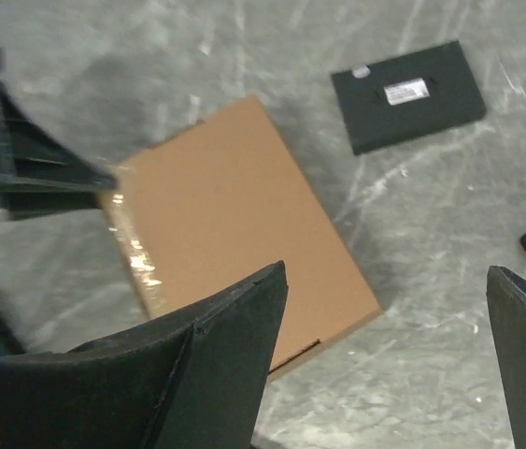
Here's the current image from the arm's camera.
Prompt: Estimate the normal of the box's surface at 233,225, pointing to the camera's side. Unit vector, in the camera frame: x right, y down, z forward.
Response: x=-0.34, y=-0.26, z=-0.91

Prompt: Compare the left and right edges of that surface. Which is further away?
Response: Left.

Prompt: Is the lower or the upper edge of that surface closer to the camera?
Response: Lower.

